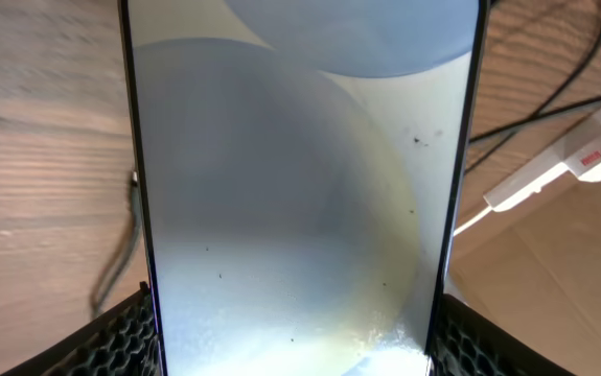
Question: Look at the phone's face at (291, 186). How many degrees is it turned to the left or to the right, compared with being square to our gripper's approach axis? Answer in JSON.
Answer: {"direction": "left", "degrees": 1}

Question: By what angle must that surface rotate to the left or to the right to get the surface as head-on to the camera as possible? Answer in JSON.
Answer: {"turn": "right", "degrees": 3}

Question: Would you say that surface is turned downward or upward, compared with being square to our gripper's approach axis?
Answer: Up.

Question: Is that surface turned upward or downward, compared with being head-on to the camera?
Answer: Down.

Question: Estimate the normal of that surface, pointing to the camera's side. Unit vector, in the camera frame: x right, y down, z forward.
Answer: (-0.02, 0.27, -0.96)

